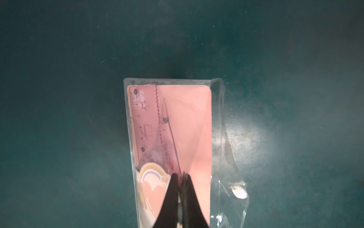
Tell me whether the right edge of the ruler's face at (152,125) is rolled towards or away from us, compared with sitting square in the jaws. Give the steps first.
Normal (right, down, forward): (-0.16, 0.14, -0.98)
Line between the fingertips: (1.00, 0.00, 0.01)
Result: towards us

